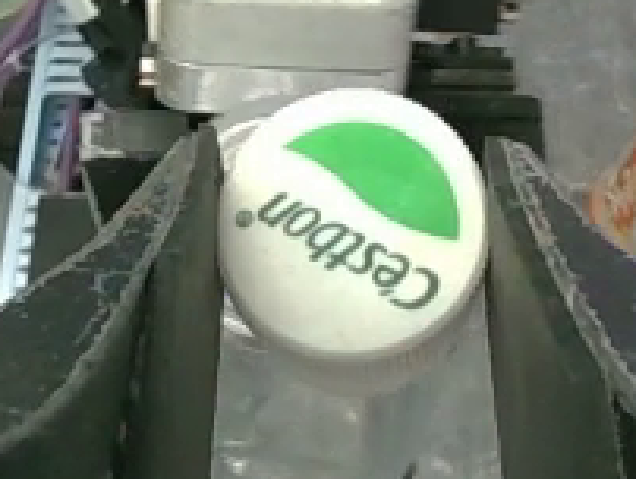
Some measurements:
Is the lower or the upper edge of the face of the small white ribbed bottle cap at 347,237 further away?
The upper edge.

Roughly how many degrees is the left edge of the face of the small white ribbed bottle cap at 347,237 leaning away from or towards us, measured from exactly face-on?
Away from us by 1°.

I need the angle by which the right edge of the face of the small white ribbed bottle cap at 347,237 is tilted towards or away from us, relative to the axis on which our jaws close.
Away from us by 1°.

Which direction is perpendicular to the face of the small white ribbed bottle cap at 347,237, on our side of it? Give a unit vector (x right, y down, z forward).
[-0.03, -0.20, -0.98]

